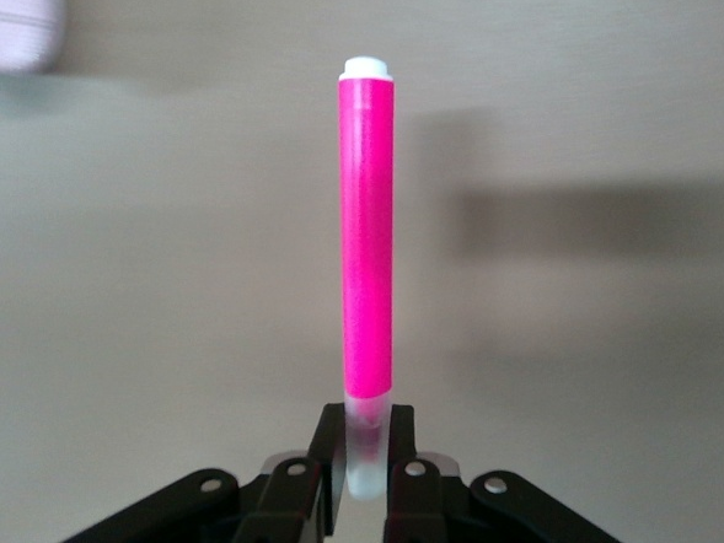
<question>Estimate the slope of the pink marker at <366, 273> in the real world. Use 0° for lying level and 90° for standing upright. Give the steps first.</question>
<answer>Ends: lower <368, 498>; upper <365, 57>
Axis, upper to lower (right, down, forward): [0.01, 0.95, 0.31]
Up: [-0.37, 0.32, -0.87]
Result: 2°</answer>
